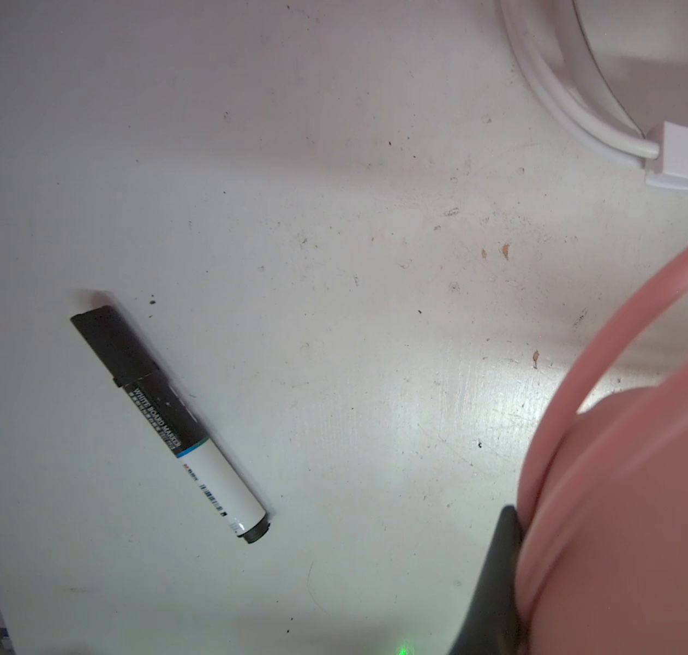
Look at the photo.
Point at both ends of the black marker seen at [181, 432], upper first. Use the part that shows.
[87, 310] and [261, 537]

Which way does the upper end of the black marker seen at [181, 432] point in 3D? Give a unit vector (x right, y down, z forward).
x=-0.49, y=-0.87, z=-0.07

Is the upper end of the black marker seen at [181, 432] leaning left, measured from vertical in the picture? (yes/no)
yes

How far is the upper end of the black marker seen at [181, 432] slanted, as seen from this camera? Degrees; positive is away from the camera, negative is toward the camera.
-5

